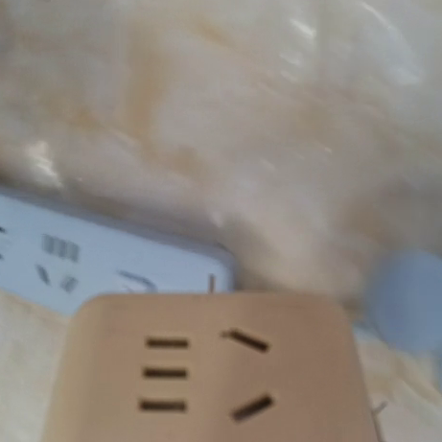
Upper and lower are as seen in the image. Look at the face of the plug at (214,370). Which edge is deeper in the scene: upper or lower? the upper edge
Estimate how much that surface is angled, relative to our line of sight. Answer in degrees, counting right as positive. 1
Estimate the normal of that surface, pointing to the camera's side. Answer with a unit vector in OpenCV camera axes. x=0.02, y=-0.78, z=-0.62
